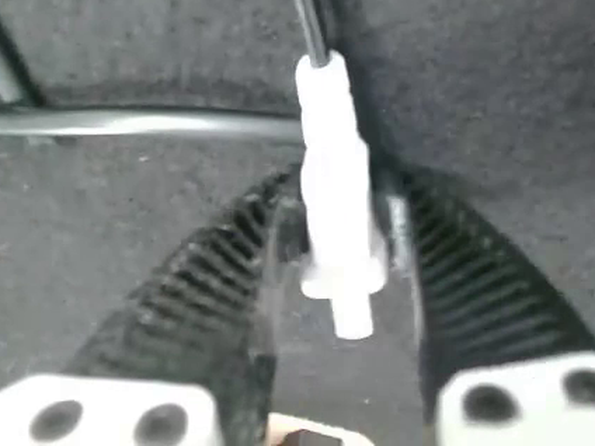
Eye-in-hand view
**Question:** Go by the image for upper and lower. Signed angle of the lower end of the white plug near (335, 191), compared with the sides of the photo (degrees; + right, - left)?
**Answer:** 4

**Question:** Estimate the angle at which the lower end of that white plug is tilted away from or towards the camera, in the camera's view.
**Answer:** 40° away

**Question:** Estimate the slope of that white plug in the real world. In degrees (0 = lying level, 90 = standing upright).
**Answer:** 7°

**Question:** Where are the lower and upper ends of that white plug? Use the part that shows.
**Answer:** (346, 340) and (325, 51)

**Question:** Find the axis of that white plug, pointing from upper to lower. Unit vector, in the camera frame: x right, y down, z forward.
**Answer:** x=0.10, y=0.76, z=0.64

